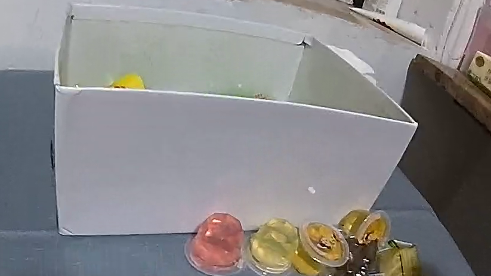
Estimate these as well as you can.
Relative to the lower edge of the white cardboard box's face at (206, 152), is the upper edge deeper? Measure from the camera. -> No
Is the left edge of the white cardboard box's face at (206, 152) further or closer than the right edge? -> Closer
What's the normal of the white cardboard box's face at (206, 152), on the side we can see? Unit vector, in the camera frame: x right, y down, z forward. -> [0.34, 0.58, -0.74]
